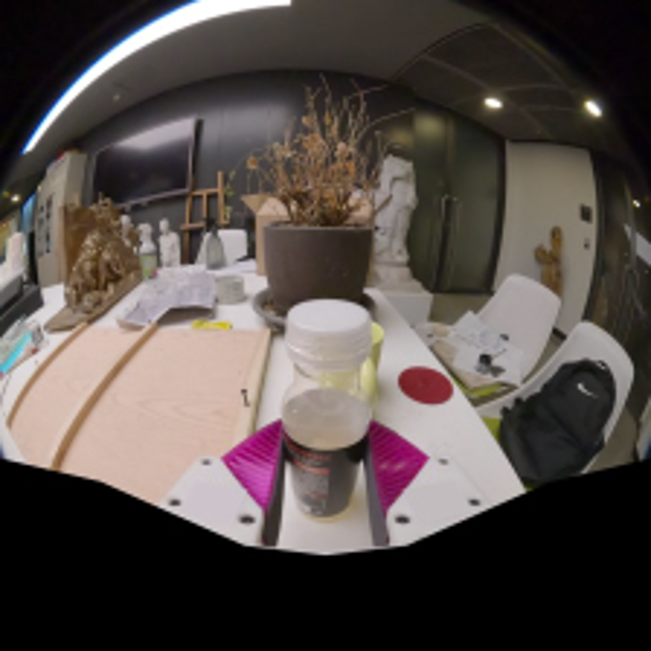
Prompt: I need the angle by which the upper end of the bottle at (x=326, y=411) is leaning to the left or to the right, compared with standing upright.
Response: 3° to the left

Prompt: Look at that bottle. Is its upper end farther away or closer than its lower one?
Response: Closer

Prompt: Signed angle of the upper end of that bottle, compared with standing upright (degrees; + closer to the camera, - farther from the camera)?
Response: -7

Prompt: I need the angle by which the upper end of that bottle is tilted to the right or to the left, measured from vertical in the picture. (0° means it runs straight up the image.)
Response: 2° to the right

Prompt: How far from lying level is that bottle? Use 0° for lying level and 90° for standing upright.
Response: 83°

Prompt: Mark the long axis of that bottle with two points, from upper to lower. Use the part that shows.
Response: (x=329, y=301) and (x=322, y=518)

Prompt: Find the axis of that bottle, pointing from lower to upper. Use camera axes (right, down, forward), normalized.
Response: x=0.02, y=-0.94, z=-0.33

